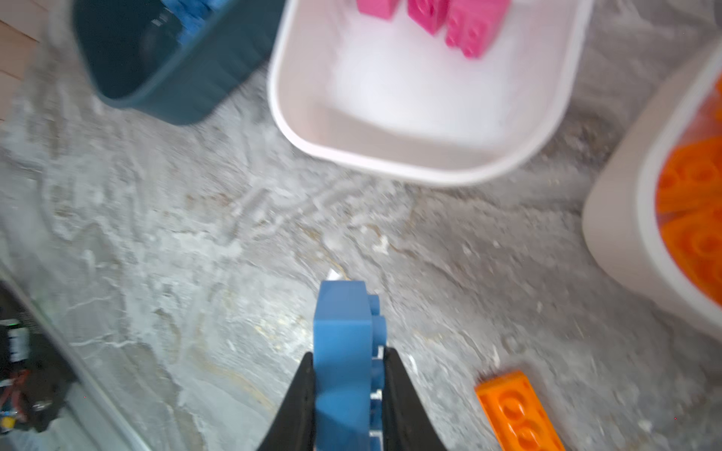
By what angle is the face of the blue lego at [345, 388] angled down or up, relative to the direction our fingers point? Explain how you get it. Normal (right, down, forward): [0.04, 0.03, -1.00]
Fingers: [-0.07, -0.47, 0.88]
Result: 26 degrees up
